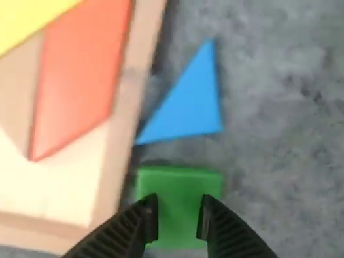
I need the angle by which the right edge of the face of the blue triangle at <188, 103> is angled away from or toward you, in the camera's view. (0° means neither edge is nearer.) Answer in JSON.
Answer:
{"direction": "away", "degrees": 4}
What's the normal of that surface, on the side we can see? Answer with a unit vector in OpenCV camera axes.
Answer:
(0.02, 0.19, -0.98)
